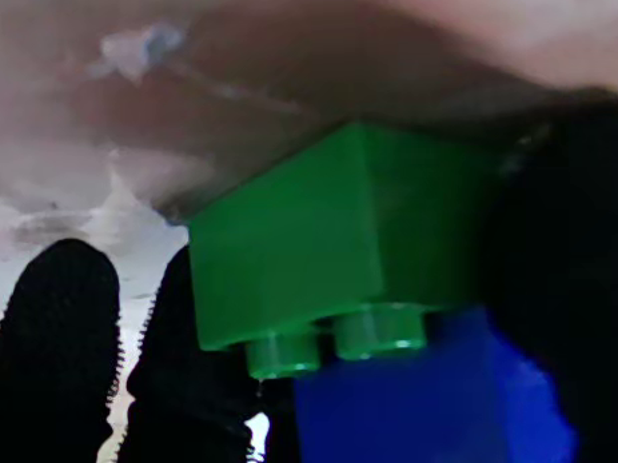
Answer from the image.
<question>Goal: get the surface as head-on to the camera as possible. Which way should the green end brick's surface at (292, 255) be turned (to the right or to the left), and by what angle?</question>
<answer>Turn it right by 44 deg</answer>
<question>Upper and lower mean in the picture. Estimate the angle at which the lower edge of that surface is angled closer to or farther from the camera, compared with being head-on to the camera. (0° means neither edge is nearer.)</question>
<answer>Closer by 5 deg</answer>
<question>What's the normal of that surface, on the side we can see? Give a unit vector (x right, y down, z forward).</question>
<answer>(-0.68, -0.09, -0.73)</answer>
